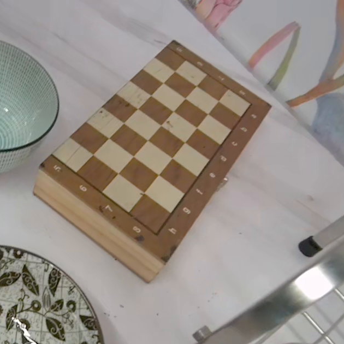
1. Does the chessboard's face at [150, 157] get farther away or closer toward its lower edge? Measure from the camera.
closer
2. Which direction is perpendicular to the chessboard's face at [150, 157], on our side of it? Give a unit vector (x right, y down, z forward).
(0.45, -0.66, -0.60)
